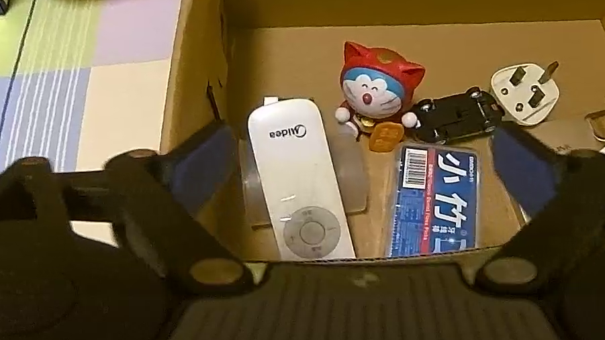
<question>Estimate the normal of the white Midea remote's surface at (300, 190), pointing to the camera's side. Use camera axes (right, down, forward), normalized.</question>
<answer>[0.05, 0.13, -0.99]</answer>
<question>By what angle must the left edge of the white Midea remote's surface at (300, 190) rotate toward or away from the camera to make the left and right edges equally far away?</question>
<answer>turn it 2 deg away from the camera</answer>
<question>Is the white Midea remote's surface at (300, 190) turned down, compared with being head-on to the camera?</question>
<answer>yes</answer>
